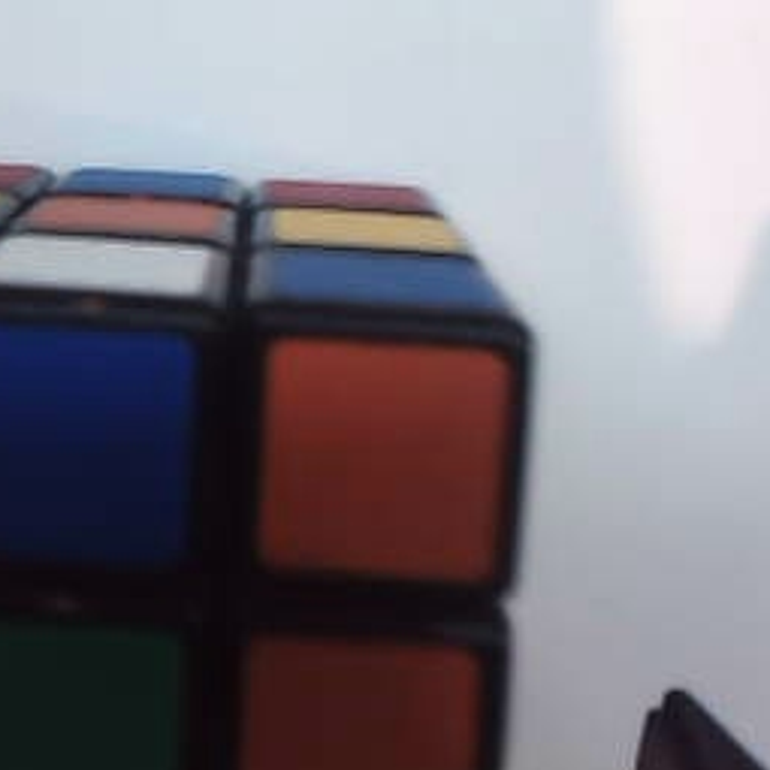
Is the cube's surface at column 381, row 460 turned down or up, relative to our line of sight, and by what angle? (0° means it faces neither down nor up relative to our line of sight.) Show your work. Normal (right, down, forward): (0.07, 0.24, -0.97)
Result: 17 deg down
